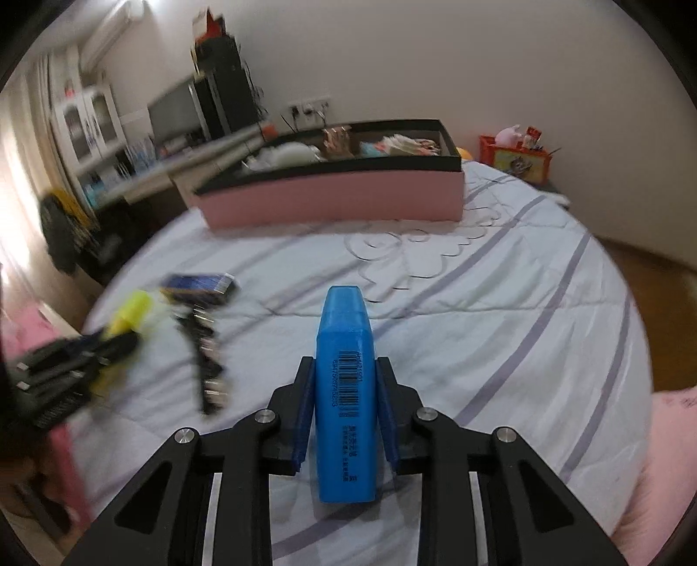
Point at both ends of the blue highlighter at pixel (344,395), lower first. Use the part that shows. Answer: (349,502) and (339,286)
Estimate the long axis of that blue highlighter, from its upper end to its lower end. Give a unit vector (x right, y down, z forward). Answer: x=0.06, y=0.80, z=-0.59
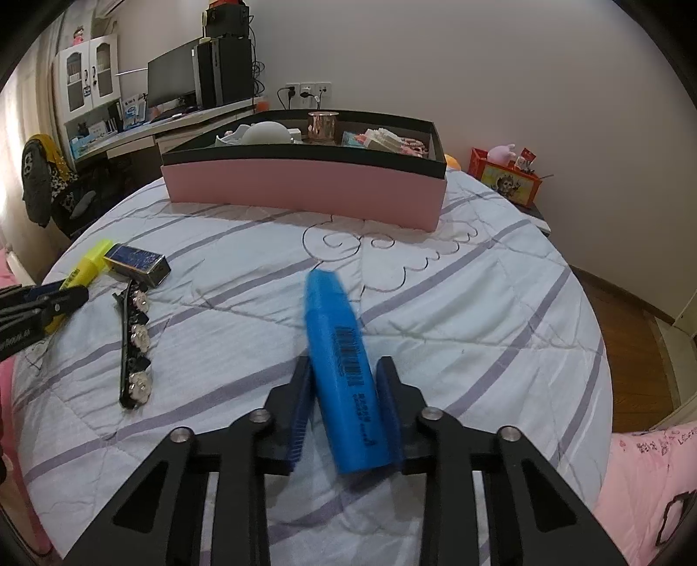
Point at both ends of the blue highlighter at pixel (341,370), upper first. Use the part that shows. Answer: (319,268) and (365,470)
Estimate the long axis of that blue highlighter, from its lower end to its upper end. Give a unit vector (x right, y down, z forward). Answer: x=-0.22, y=-0.75, z=0.63
